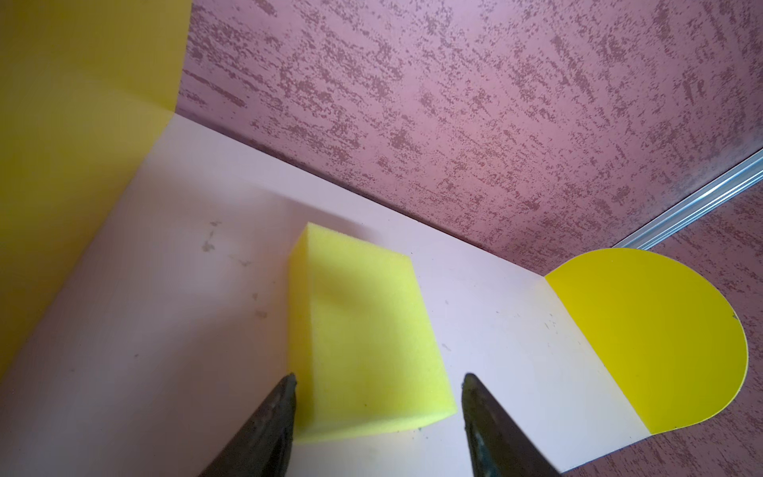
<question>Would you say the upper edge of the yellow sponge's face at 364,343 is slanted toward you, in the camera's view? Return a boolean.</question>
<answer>False</answer>
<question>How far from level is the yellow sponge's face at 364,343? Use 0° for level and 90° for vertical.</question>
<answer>2 degrees.</answer>
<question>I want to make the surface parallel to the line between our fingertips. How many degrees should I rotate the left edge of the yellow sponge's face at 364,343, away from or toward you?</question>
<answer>Turn it 34 degrees away from me.</answer>
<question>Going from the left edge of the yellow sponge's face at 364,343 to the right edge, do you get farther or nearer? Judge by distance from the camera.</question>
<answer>Farther.</answer>
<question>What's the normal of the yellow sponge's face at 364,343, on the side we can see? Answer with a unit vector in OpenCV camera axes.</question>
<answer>[0.56, -0.61, -0.56]</answer>
